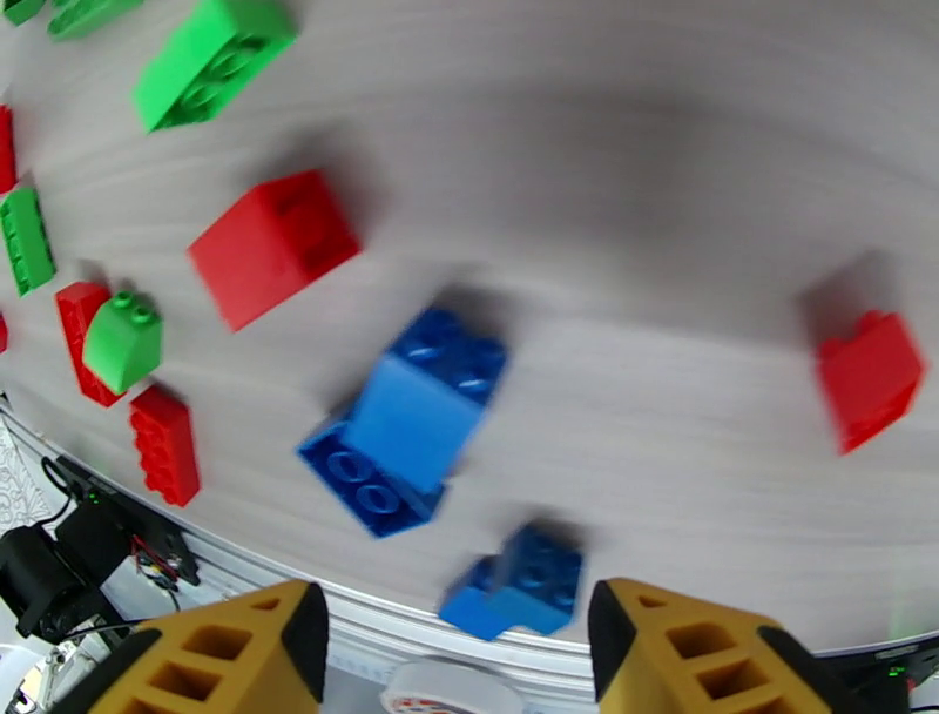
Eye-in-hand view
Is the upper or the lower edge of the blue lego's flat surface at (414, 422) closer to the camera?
upper
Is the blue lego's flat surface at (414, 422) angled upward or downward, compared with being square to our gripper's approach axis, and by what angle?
down by 1 deg
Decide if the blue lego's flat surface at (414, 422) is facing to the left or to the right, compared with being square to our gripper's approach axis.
left
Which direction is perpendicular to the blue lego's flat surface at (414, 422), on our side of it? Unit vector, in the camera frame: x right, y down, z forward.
x=-0.29, y=0.44, z=-0.85
